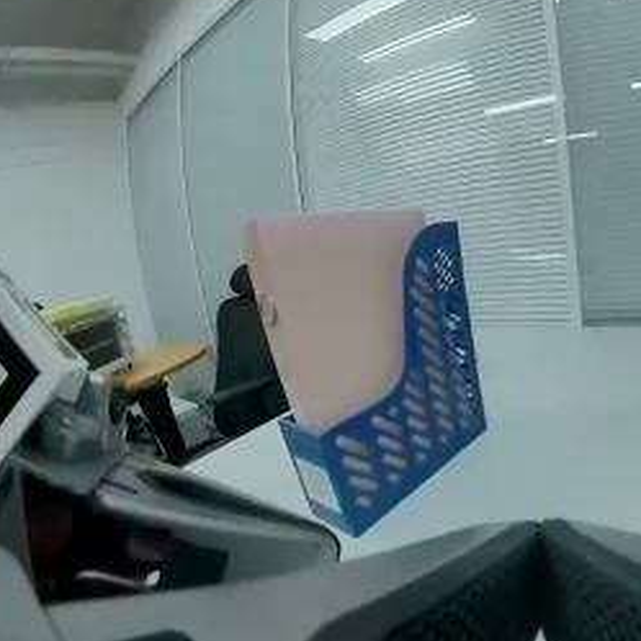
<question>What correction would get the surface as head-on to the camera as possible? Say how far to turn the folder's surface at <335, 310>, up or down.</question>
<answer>turn it down by 5 degrees</answer>
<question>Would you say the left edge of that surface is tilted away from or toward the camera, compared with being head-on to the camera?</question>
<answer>toward</answer>
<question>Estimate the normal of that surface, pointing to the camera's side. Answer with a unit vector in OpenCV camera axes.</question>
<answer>[0.48, -0.05, -0.87]</answer>
